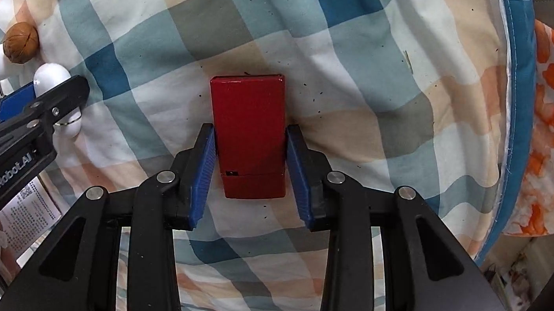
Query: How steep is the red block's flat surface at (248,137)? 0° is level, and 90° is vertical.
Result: 8°.
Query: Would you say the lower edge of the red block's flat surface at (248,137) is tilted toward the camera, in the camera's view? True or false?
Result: False.
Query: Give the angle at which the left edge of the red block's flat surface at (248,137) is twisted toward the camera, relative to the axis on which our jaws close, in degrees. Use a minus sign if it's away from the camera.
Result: -5
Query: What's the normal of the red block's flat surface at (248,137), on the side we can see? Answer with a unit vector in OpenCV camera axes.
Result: (0.03, 0.49, -0.87)
